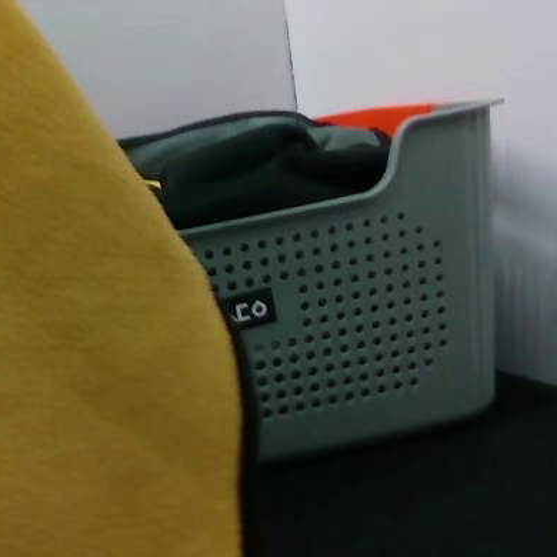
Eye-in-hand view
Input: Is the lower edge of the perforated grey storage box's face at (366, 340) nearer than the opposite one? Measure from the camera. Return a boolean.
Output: false
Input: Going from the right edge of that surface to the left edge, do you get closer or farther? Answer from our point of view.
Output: closer
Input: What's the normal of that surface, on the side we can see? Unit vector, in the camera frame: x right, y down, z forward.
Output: (0.35, 0.24, -0.91)
